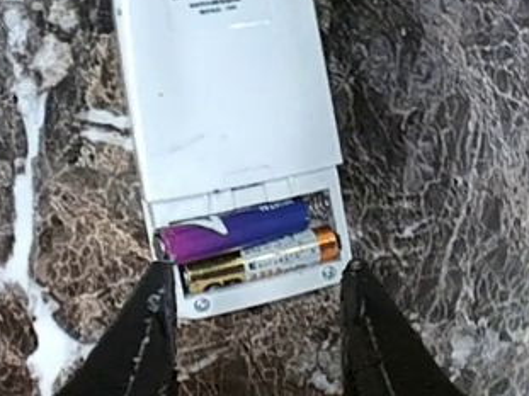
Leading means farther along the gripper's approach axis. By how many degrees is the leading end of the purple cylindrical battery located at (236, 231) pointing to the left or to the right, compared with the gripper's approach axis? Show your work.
Ends: right (309, 212); left (161, 248)
Axis, left to right (right, down, forward): (0.89, -0.22, 0.40)
Fingers: (-0.01, -0.72, 0.69)
Result: 64 deg to the right
